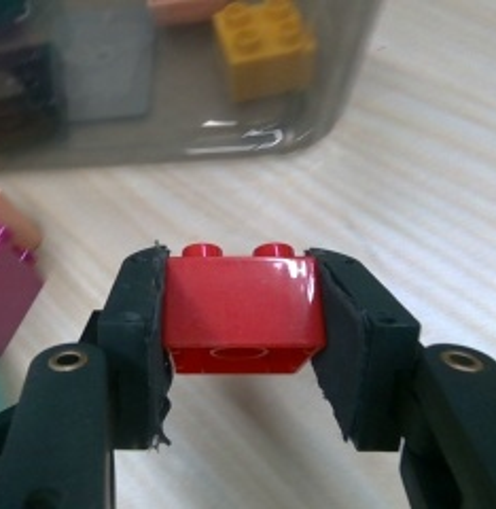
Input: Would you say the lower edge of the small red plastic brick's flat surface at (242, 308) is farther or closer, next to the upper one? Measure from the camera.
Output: Closer
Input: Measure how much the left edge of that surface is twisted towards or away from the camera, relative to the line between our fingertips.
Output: Away from the camera by 1 degree
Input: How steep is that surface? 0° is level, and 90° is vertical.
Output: 7 degrees
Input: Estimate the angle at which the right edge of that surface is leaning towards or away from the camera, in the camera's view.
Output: Away from the camera by 5 degrees
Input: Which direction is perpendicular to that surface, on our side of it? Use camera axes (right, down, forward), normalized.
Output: (0.09, -0.42, -0.90)
